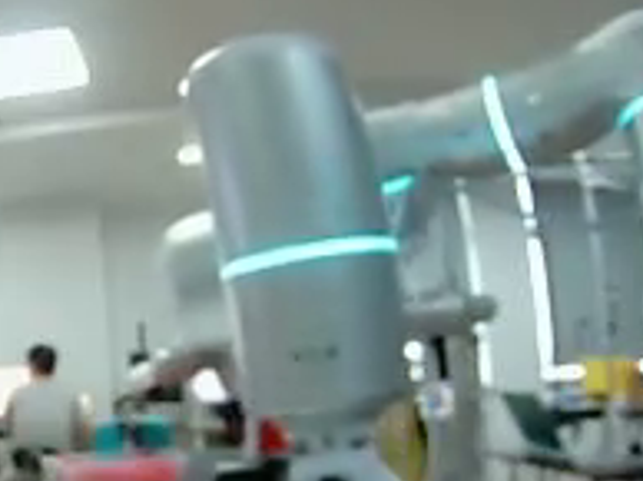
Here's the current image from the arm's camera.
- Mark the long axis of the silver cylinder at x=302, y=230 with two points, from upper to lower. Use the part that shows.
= x=254, y=37 and x=326, y=428
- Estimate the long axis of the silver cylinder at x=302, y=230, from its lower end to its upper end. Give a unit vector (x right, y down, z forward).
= [-0.16, -0.98, 0.11]
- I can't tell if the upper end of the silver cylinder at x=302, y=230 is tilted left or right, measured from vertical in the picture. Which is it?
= left
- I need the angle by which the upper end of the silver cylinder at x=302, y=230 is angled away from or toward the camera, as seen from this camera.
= 8° away
